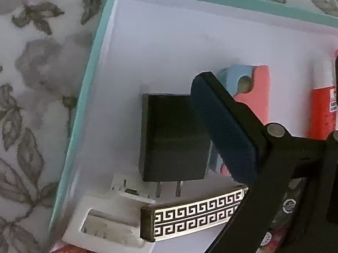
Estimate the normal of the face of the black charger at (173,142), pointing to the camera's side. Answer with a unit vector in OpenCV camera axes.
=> [0.21, 0.19, -0.96]
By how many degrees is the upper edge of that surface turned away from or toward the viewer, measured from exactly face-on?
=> Toward by 15 deg.
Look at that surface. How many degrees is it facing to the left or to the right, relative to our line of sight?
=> Right by 13 deg.
